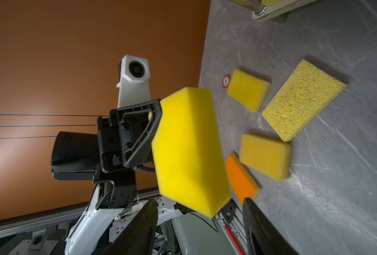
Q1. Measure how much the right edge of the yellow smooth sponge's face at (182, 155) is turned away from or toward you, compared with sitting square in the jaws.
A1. Toward me by 44°.

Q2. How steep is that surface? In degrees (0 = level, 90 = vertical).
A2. 18°.

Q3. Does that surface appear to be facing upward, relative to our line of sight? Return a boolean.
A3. False

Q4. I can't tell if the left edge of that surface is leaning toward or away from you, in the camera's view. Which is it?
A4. Away from me.

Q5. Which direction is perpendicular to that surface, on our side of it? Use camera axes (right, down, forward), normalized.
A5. [-0.75, 0.14, -0.65]

